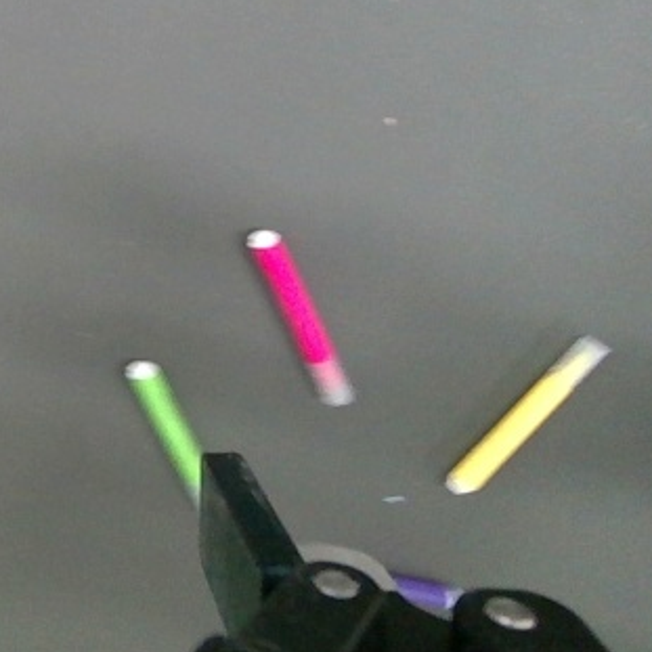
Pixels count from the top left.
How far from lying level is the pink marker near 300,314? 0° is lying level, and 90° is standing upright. 0 degrees
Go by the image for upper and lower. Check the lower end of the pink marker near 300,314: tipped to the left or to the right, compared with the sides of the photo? To the right
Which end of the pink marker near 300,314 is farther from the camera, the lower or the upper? The lower end
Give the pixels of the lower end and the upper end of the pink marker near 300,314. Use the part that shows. 343,404 and 260,229
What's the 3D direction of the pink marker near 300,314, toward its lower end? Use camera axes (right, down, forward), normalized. [0.33, 0.78, 0.54]
